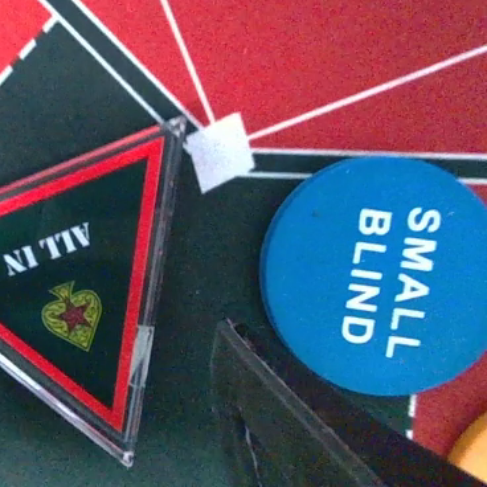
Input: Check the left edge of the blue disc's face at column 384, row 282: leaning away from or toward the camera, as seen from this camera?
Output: Toward.
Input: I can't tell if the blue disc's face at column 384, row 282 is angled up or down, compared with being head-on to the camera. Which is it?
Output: Down.
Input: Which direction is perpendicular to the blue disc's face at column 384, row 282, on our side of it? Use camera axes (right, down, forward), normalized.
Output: (0.28, 0.14, -0.95)
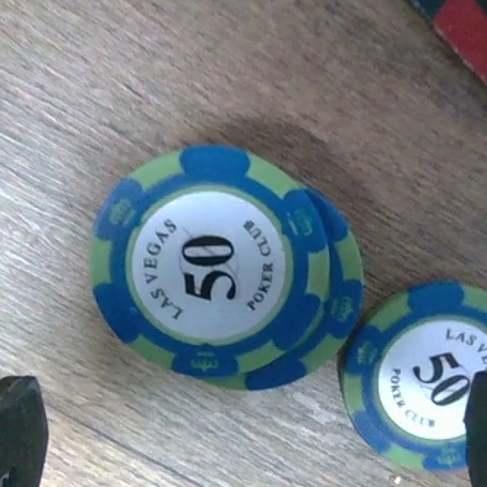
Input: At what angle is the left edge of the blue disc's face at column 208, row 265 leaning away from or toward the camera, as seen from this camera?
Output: 4° away.
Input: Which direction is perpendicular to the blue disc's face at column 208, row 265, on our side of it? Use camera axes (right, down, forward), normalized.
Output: (-0.01, 0.22, -0.97)
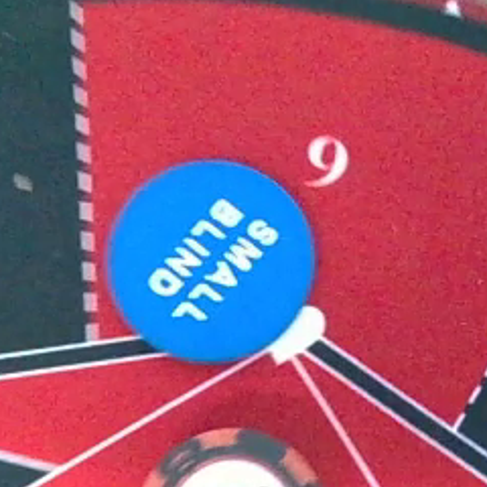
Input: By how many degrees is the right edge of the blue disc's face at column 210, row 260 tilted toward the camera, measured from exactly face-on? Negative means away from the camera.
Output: 2
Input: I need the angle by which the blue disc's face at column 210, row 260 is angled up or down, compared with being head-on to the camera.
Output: 21° up.
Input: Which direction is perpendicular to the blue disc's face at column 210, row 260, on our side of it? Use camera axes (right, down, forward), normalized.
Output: (0.00, -0.38, -0.93)
